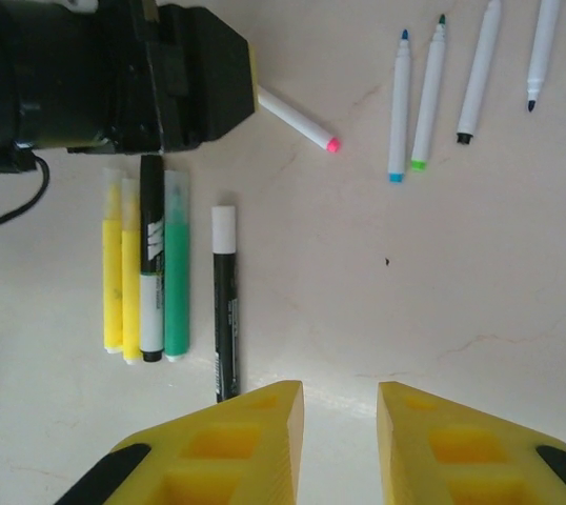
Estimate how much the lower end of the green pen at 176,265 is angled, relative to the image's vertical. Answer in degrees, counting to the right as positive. 0
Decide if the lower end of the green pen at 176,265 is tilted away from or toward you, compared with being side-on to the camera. away from me
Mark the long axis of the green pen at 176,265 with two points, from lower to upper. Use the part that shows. 177,361 and 177,171
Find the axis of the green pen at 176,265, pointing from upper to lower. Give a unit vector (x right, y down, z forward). (-0.03, 0.99, 0.13)
